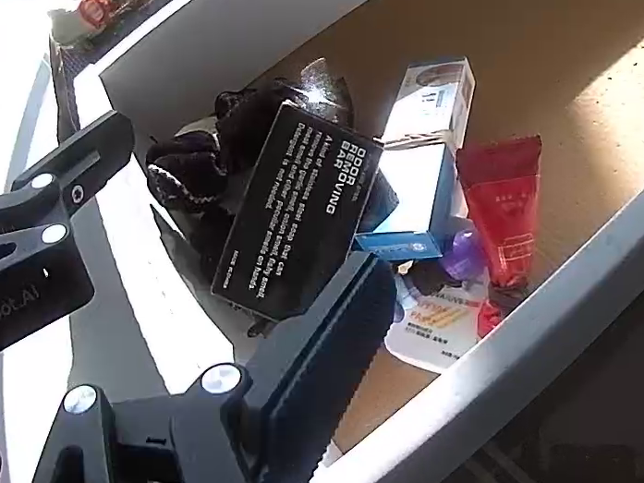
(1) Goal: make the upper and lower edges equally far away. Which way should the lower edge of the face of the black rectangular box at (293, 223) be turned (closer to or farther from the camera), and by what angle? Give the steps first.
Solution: Normal (right, down, forward): x=0.03, y=-0.06, z=-1.00
Result: Turn it farther from the camera by 5 degrees.
